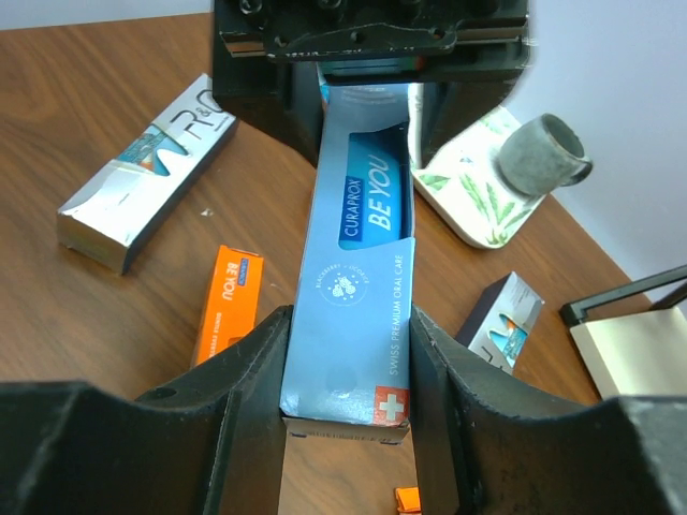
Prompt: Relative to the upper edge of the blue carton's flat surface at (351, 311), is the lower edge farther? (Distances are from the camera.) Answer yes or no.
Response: no

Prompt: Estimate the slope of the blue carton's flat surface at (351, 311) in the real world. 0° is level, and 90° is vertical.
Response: 26°

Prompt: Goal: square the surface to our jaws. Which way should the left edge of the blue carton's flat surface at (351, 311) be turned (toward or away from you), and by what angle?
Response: turn it 1° away from me

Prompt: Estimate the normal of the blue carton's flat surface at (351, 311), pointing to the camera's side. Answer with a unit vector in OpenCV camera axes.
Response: (-0.01, -0.56, -0.83)

